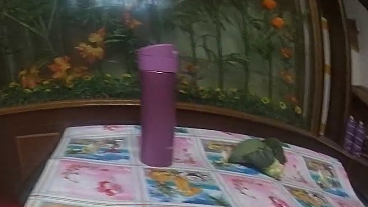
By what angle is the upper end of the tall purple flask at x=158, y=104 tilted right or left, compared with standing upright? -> 2° left
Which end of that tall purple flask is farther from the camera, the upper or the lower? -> The lower end
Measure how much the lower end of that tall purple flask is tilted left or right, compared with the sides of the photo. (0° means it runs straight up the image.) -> 1° left
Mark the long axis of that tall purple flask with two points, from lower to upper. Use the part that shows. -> x=155, y=166 and x=157, y=43
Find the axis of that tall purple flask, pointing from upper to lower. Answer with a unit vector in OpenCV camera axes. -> x=-0.11, y=0.98, z=0.16
